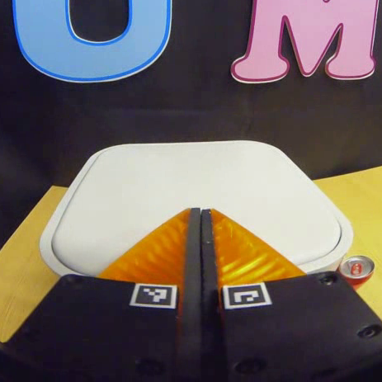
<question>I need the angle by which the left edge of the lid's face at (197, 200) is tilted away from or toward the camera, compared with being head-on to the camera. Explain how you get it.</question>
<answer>Normal (right, down, forward): x=-0.01, y=-0.80, z=-0.60
Result: 0°</answer>
